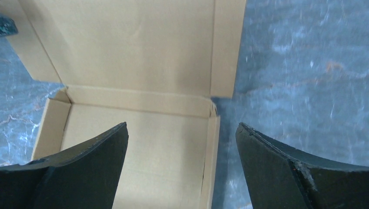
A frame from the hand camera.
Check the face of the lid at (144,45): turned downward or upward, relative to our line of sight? downward
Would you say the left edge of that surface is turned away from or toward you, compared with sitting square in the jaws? away from me
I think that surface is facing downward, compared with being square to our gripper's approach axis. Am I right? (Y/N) N
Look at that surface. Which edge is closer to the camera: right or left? the right edge
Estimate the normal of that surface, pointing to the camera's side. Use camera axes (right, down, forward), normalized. (-0.20, 0.65, -0.73)
